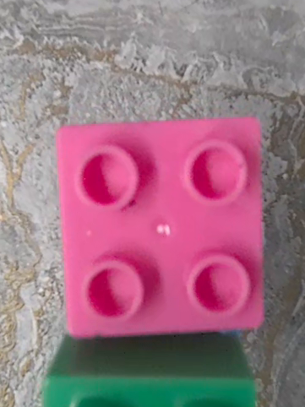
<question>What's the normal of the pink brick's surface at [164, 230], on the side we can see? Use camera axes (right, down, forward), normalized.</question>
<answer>(0.00, 0.02, -1.00)</answer>
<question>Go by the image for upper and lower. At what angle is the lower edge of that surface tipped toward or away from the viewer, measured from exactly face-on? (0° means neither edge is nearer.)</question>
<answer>Away by 4°.</answer>
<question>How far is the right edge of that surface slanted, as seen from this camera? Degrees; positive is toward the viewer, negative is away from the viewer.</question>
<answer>-1</answer>
